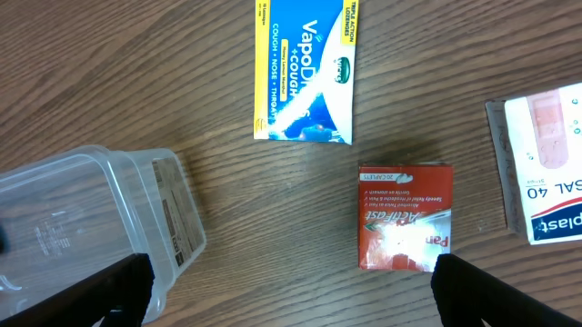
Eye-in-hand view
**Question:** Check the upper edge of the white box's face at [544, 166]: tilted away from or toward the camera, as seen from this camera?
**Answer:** Toward the camera.

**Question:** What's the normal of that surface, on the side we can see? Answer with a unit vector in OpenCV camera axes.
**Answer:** x=-0.24, y=0.13, z=-0.96

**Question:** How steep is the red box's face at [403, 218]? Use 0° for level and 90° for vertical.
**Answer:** 2 degrees.

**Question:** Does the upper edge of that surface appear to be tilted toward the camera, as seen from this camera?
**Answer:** Yes.

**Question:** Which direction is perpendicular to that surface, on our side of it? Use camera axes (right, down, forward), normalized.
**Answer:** x=-0.17, y=0.12, z=-0.98

